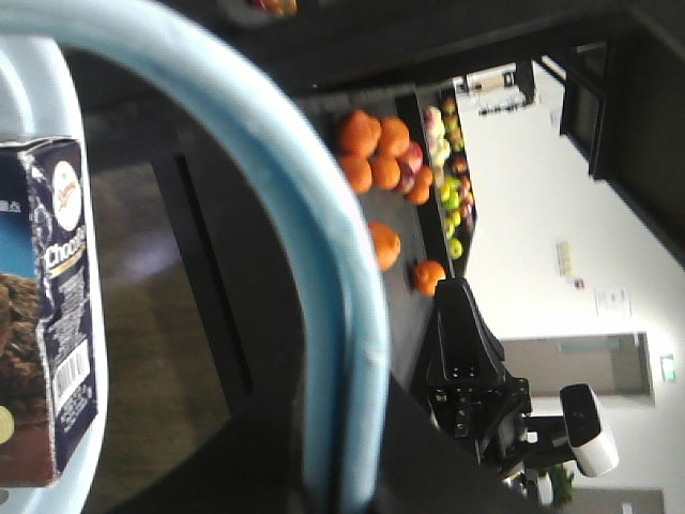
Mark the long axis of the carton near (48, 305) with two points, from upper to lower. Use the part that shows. (48, 137) and (49, 484)
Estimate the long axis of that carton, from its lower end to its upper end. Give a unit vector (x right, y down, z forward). (0.07, -0.98, -0.18)
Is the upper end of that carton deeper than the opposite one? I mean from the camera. no
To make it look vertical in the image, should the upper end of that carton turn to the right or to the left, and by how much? 0°
